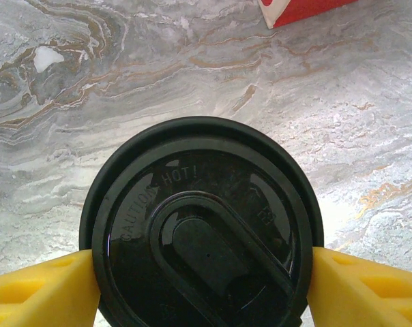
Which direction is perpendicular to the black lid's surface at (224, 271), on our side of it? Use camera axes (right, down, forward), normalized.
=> (-0.04, -0.06, -1.00)
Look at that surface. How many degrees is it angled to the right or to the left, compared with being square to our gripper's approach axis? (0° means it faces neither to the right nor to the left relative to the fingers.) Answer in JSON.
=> {"direction": "left", "degrees": 4}
